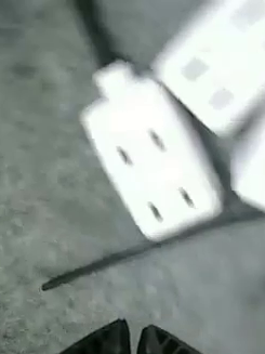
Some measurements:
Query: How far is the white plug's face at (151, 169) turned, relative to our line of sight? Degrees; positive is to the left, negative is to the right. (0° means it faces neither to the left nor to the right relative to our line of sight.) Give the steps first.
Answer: Normal (right, down, forward): (-0.25, 0.32, -0.91)
Result: 13
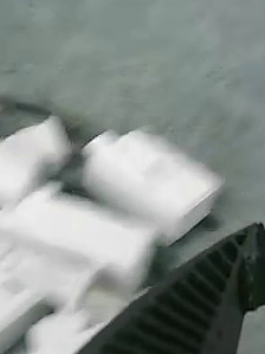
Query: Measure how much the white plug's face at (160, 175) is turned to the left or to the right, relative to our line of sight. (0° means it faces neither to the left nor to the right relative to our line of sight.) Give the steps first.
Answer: Normal (right, down, forward): (0.03, -0.62, -0.79)
Result: to the right by 5°
